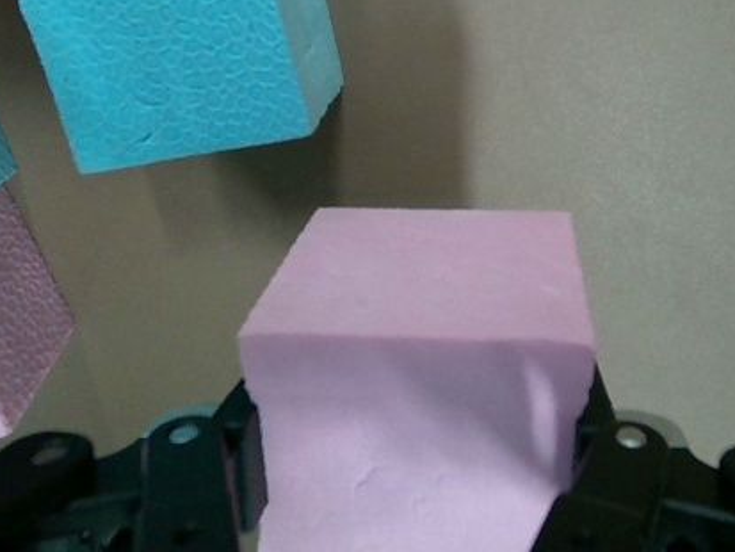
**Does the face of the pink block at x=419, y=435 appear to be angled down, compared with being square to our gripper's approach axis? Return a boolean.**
True

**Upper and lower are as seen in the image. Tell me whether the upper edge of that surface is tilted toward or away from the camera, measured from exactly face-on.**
Toward.

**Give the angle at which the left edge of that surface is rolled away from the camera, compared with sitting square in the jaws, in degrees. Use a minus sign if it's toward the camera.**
2

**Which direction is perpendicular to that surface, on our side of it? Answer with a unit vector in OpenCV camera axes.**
x=-0.16, y=0.49, z=-0.85

